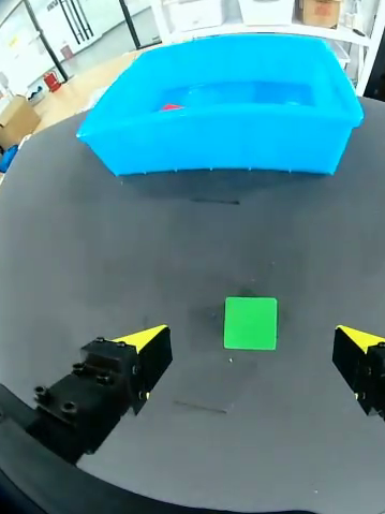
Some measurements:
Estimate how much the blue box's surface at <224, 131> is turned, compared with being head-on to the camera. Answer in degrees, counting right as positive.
-10
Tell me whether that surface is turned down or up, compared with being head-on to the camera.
Down.
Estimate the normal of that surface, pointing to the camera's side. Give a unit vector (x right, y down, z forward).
(-0.12, 0.97, -0.21)
